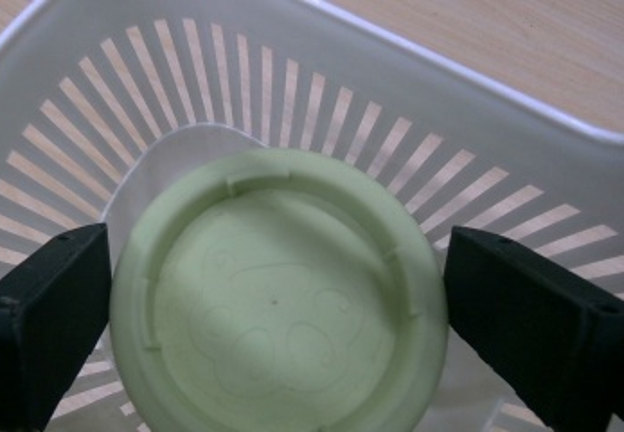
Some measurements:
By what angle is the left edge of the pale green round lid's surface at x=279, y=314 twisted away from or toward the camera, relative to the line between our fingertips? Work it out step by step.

Normal (right, down, forward): x=0.14, y=-0.32, z=-0.94
Line between the fingertips: x=0.98, y=0.01, z=0.18
Result: 2° away from the camera

